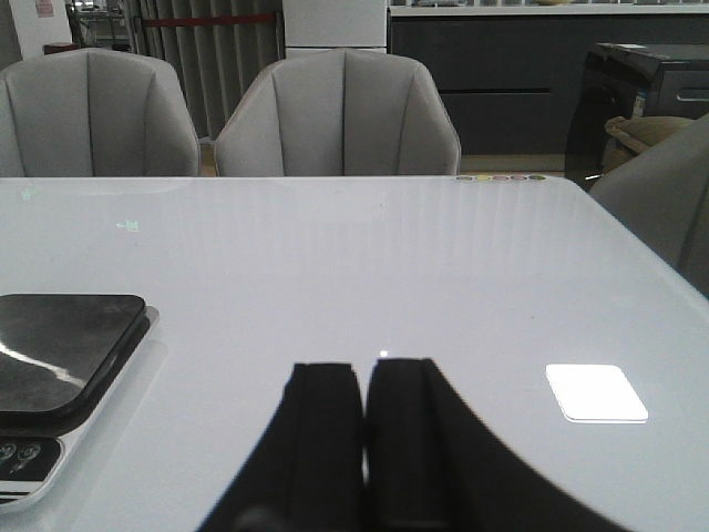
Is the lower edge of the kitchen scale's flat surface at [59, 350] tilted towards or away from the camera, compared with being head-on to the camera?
towards the camera

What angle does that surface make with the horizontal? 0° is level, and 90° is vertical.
1°

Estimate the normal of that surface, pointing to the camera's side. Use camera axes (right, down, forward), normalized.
x=-0.01, y=-0.89, z=-0.46

